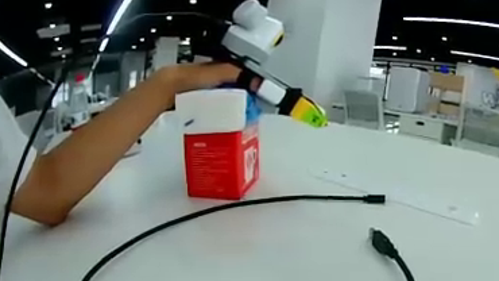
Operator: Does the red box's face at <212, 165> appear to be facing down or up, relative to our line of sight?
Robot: Down.
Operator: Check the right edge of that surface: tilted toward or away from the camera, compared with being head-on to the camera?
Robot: Toward the camera.
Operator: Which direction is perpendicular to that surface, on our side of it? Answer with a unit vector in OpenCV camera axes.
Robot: x=-0.15, y=0.22, z=-0.96
